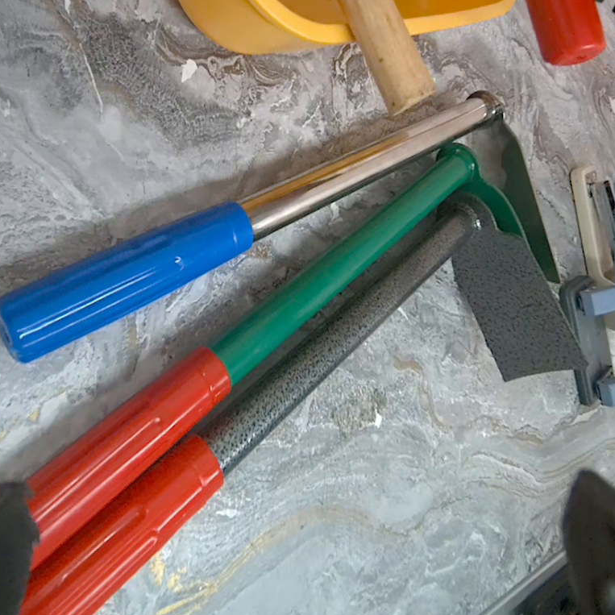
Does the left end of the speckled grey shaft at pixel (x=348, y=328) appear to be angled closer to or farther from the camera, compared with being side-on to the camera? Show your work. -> Ends: left (x=211, y=452); right (x=478, y=210)
Axis, right to left (right, down, forward): x=-0.69, y=0.52, z=-0.51
Result: Closer.
